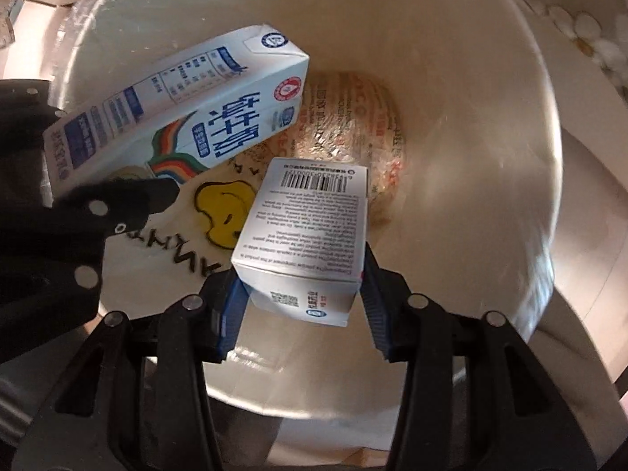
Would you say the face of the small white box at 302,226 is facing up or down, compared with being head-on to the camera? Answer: Up
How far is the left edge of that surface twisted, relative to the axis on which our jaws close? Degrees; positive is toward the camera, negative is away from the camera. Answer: -5
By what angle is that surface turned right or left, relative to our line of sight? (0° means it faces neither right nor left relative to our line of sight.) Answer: 6° left
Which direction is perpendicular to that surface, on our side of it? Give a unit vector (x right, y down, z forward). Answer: x=-0.05, y=-0.49, z=-0.87
